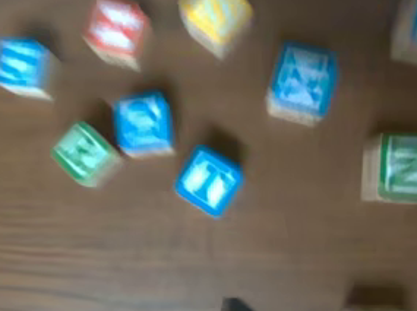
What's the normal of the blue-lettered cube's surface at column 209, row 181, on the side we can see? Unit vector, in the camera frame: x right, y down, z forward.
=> [0.00, -0.10, -0.99]
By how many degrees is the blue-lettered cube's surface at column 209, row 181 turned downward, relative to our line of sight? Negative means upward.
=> -3
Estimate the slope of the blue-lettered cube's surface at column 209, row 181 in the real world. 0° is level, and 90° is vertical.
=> 1°
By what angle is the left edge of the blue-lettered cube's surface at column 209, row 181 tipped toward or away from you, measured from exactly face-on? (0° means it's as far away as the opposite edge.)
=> 0°
